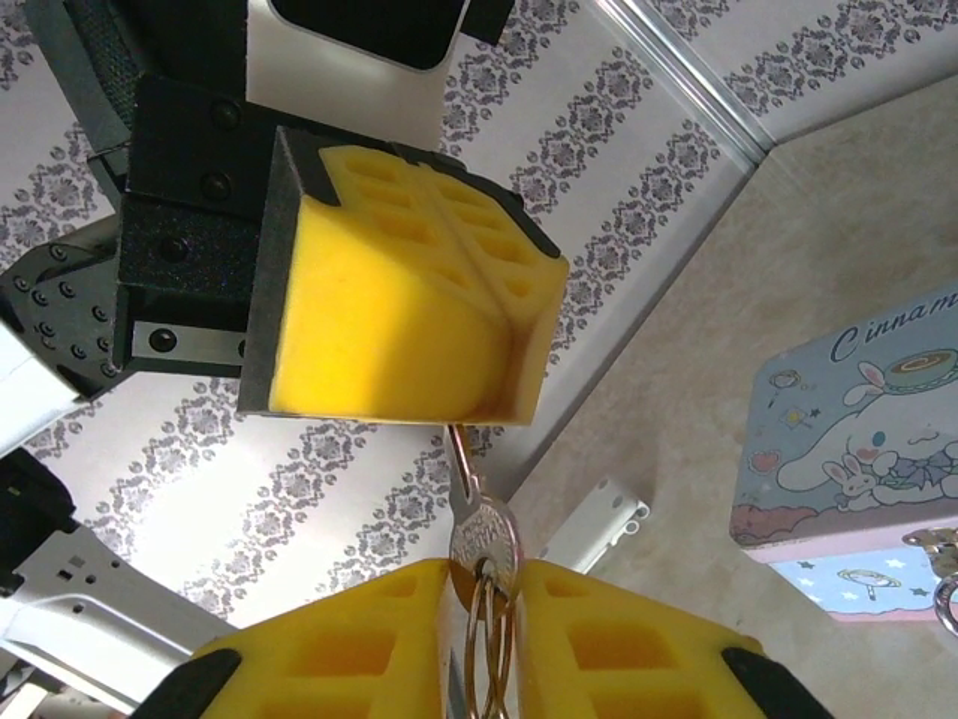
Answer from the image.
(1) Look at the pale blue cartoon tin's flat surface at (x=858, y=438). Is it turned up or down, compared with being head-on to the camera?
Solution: Up
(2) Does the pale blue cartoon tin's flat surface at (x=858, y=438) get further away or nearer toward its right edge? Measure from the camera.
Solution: Nearer
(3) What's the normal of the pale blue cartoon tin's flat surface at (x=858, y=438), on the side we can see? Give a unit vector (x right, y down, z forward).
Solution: x=-0.77, y=-0.60, z=-0.22
